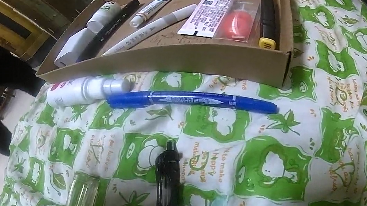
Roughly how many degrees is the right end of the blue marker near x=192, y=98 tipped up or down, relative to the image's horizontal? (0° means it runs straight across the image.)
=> 3° down.
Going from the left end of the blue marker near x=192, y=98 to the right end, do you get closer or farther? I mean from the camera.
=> Closer.
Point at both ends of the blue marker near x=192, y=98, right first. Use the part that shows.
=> x=277, y=109 and x=106, y=101
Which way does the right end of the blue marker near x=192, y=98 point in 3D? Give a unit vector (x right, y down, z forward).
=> x=0.94, y=0.03, z=-0.34
